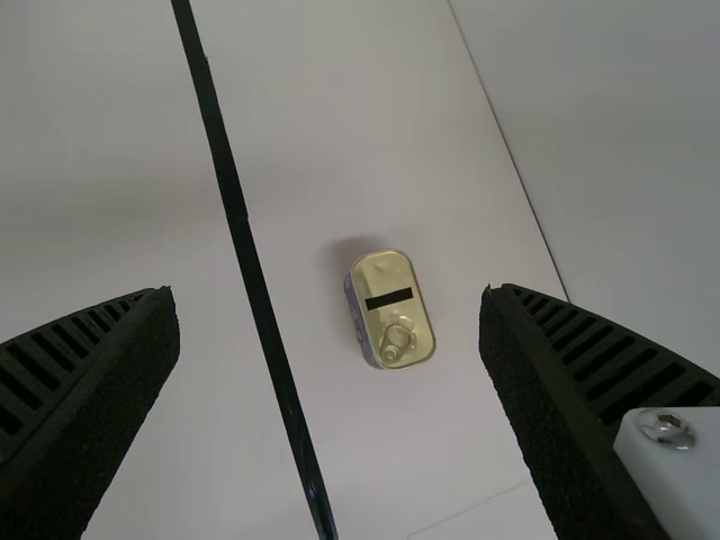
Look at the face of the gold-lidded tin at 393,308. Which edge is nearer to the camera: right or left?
The left edge

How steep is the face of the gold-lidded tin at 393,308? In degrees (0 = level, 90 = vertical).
2 deg

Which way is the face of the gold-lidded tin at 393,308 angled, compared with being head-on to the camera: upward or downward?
Upward

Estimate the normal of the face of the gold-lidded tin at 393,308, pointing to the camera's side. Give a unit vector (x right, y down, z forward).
(0.20, -0.24, -0.95)

